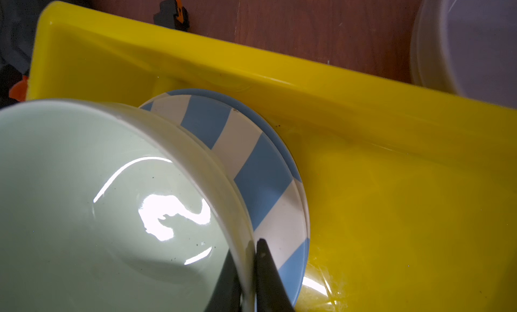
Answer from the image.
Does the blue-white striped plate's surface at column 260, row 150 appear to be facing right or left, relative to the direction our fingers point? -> Left
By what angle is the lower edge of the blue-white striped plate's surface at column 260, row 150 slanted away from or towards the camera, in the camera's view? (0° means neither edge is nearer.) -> 2 degrees away
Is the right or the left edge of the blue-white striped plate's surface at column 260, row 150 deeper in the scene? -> Left
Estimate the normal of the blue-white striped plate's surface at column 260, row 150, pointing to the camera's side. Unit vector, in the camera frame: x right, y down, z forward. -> [-0.21, 0.07, -0.97]
